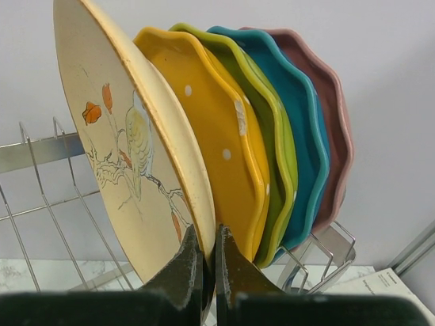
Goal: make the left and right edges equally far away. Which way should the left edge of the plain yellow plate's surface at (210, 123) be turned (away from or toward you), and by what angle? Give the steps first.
Normal (right, down, forward): x=-0.74, y=0.12, z=-0.66
Result: turn it 49° toward me
